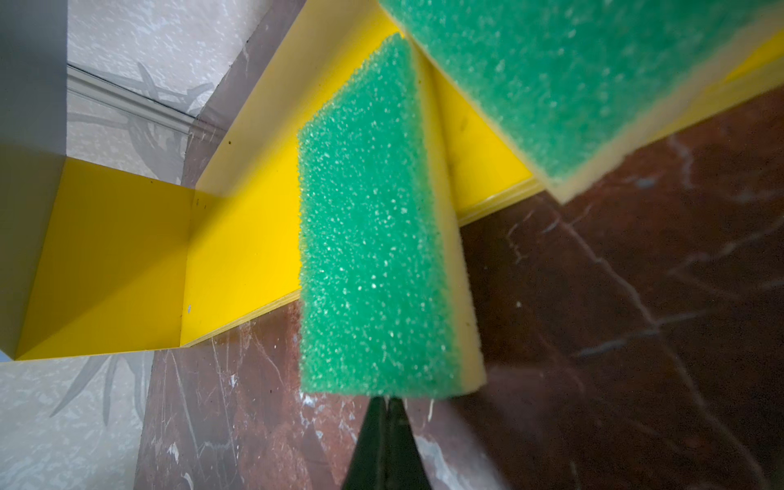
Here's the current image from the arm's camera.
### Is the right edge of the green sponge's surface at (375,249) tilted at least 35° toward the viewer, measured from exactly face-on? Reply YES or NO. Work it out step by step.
Normal (right, down, forward): (-0.66, -0.16, -0.74)
Result: YES

